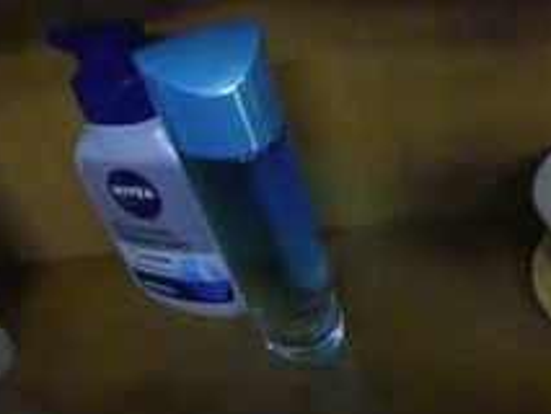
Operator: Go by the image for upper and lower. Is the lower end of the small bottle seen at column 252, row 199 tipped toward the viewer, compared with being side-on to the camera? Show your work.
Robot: Ends: lower column 319, row 366; upper column 192, row 31
Axis, upper to lower (right, down, forward): x=0.24, y=0.75, z=0.62
Result: no
